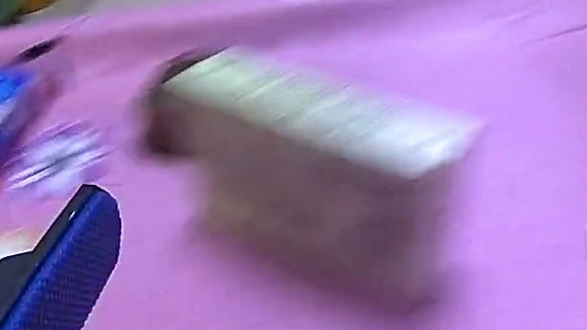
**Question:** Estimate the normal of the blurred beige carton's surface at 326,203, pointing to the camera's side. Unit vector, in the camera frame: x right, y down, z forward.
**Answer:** (-0.55, 0.53, -0.65)

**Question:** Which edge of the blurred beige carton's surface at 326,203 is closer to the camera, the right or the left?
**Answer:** right

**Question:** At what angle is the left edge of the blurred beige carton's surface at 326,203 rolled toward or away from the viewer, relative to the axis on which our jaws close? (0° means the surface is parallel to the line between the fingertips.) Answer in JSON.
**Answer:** {"direction": "away", "degrees": 29}

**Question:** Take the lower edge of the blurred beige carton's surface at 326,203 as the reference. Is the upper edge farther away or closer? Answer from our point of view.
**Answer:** closer

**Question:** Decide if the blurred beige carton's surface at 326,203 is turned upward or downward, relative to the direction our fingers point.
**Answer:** down

